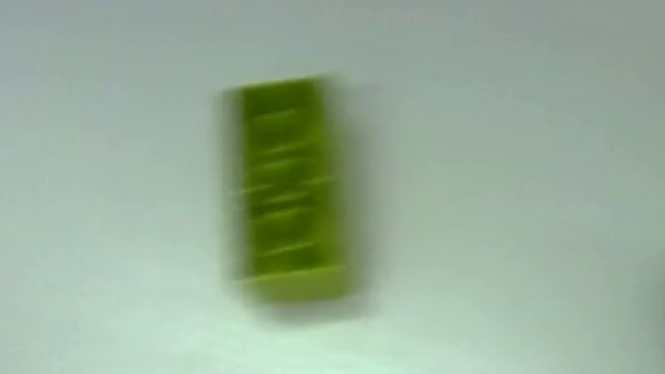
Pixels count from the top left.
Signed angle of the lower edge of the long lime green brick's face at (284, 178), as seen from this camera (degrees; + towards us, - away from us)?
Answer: 26
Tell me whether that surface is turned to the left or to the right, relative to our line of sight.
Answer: to the left
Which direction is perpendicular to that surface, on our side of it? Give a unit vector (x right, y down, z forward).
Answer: x=-0.19, y=-0.42, z=-0.89
